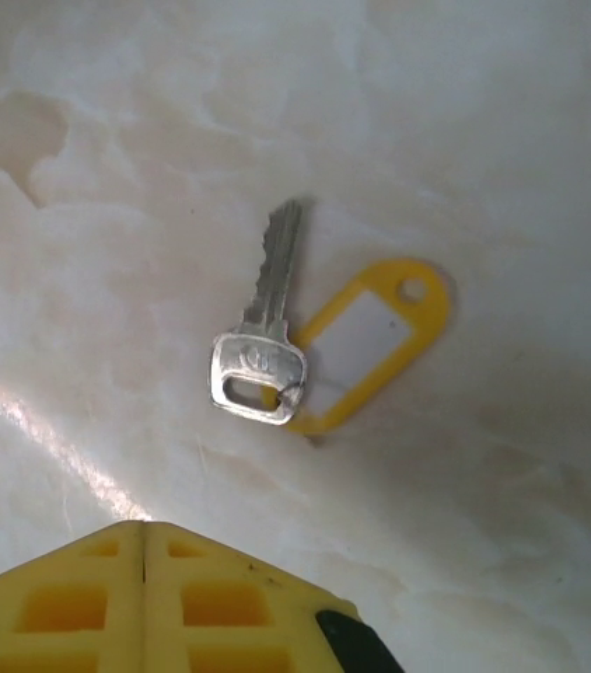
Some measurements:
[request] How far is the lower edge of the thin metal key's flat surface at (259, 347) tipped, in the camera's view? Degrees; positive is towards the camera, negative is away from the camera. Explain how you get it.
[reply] Normal (right, down, forward): [-0.09, 0.03, -1.00]
Result: -3
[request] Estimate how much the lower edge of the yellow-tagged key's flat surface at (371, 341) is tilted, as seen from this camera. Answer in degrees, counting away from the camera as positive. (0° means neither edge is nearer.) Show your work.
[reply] Normal (right, down, forward): [-0.10, 0.04, -0.99]
Result: 3
